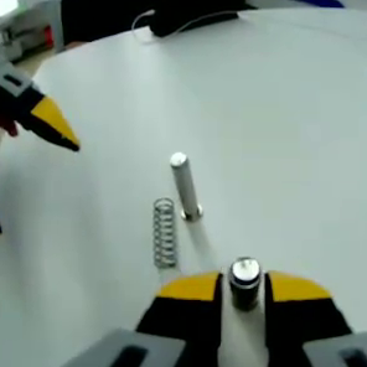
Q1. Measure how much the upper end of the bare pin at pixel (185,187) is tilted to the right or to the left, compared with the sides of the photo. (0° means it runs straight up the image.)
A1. 14 degrees left

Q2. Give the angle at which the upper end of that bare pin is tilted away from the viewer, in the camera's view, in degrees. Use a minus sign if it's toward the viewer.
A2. -50

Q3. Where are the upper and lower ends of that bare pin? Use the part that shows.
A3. (177,152) and (194,221)

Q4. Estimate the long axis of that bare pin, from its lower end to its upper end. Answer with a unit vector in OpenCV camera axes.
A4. (-0.16, -0.66, -0.74)

